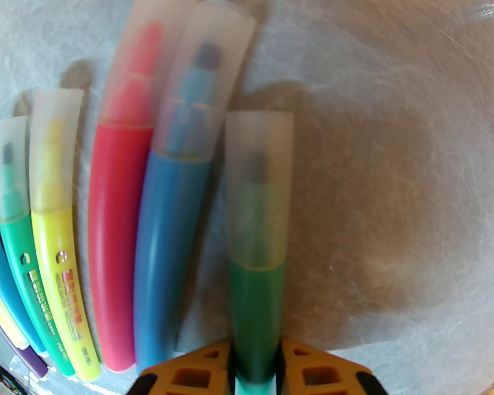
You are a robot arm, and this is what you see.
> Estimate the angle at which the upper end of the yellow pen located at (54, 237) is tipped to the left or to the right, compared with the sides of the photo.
to the left by 6°
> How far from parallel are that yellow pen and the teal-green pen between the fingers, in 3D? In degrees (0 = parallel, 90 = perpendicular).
11°
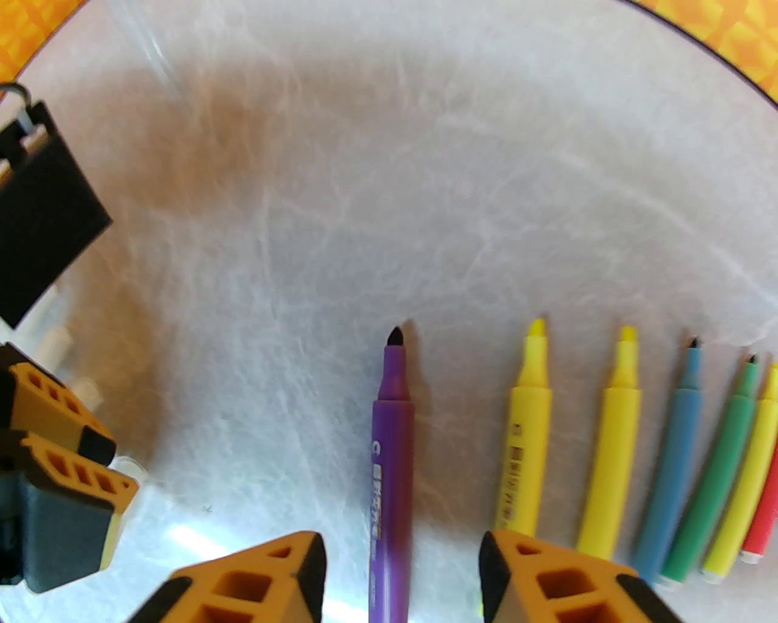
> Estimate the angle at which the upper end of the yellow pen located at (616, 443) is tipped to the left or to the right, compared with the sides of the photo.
to the right by 8°
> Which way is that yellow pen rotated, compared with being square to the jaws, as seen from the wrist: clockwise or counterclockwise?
clockwise
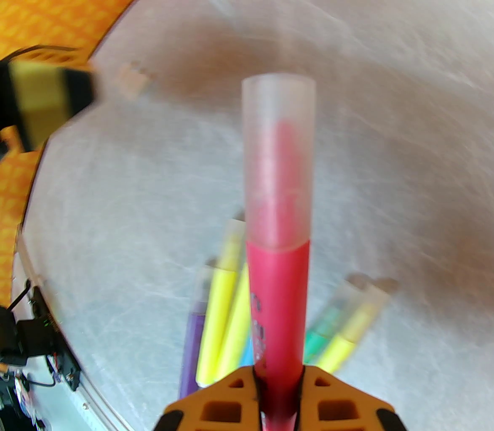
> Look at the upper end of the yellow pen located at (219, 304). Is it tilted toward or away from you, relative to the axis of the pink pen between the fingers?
away from me
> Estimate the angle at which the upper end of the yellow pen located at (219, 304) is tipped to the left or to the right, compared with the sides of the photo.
to the right by 12°
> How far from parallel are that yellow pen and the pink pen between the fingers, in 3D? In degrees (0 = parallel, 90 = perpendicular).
23°
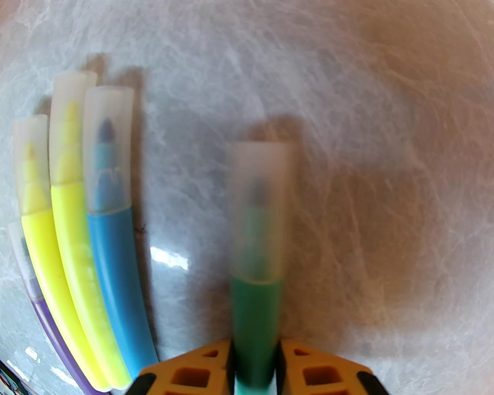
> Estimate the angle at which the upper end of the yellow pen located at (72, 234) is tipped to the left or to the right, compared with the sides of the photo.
to the left by 9°
